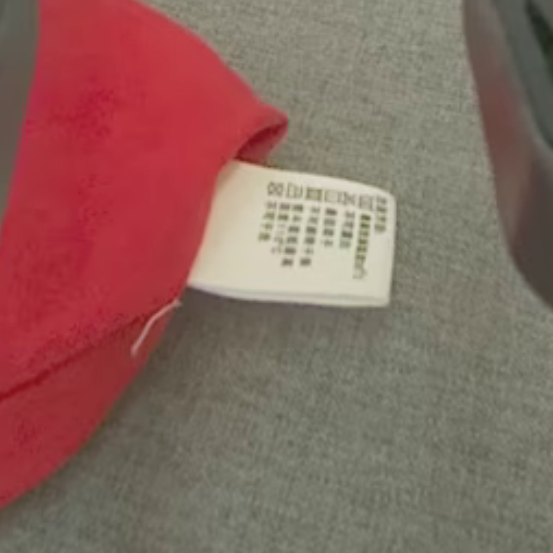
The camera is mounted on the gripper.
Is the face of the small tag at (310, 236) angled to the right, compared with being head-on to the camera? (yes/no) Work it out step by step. Normal (right, down, forward): (0.13, -0.64, -0.76)
Result: yes
